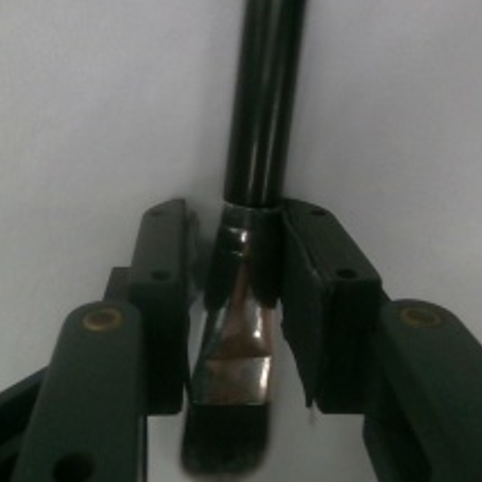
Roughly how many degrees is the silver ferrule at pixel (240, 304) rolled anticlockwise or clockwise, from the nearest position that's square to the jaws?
5° clockwise
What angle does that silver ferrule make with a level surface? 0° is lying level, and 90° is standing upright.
1°
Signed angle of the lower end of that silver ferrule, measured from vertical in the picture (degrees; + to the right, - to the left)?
-6
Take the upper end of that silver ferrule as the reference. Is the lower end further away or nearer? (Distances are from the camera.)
Further away
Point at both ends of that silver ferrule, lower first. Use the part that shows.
(228, 409) and (251, 206)
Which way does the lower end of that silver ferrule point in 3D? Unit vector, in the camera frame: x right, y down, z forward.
[-0.11, 0.97, 0.24]
